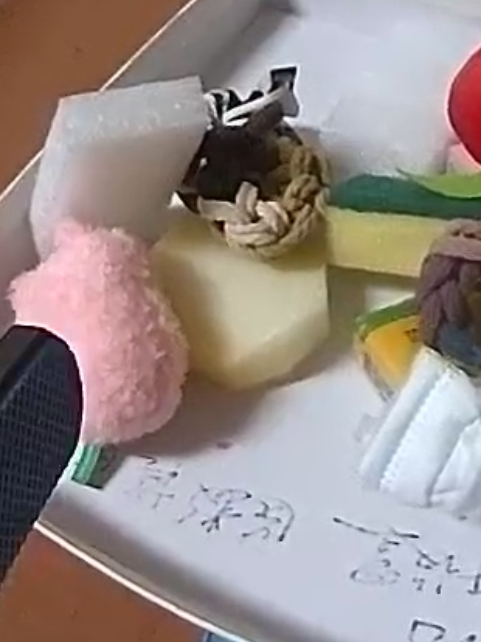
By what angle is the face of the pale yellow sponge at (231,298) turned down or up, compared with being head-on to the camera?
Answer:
Up by 30°
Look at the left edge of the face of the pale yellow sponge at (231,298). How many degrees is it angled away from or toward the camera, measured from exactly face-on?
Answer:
Away by 6°
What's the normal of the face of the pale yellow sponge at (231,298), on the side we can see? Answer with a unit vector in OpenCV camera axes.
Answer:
x=-0.09, y=-0.48, z=-0.87
